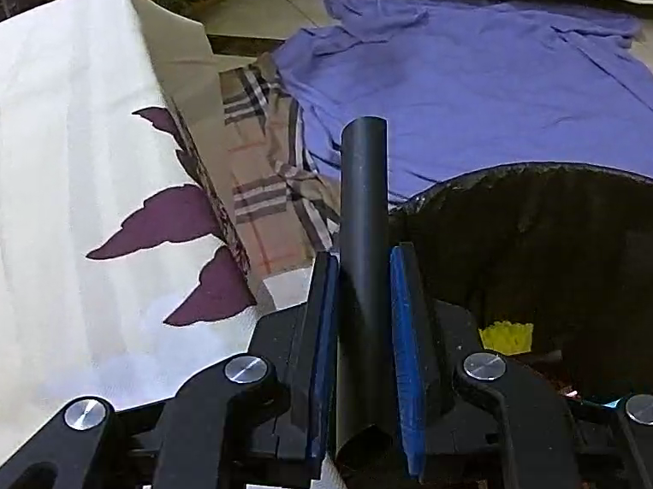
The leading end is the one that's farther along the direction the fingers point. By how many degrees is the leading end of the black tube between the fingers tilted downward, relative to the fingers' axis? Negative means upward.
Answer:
-29
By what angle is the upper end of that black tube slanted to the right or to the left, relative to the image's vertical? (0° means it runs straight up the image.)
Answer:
1° left
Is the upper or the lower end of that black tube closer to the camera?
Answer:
lower
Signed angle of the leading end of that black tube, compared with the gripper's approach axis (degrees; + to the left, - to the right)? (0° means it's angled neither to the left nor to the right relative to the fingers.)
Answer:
1
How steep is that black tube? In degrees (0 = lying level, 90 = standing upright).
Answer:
1°
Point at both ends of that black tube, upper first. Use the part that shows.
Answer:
x=363, y=117 and x=370, y=437
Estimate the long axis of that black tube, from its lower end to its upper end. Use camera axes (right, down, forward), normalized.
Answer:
(0.03, -0.83, 0.56)
